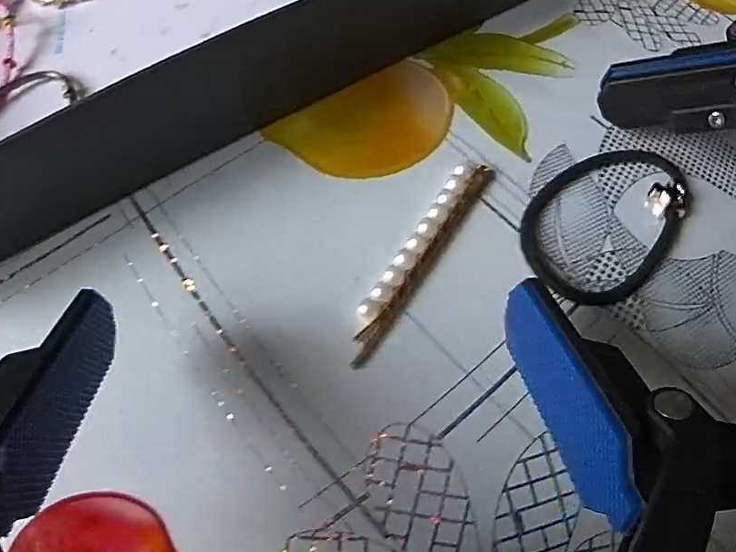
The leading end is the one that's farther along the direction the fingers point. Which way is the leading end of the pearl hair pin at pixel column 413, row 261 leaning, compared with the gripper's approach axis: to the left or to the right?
To the right
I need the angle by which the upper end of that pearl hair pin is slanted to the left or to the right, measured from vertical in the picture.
To the right by 34°
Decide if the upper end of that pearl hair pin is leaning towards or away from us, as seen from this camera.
Away from us
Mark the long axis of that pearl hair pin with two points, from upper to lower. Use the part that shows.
column 479, row 160 and column 344, row 360
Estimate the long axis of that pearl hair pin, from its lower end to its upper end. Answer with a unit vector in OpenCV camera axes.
[0.54, -0.75, 0.39]
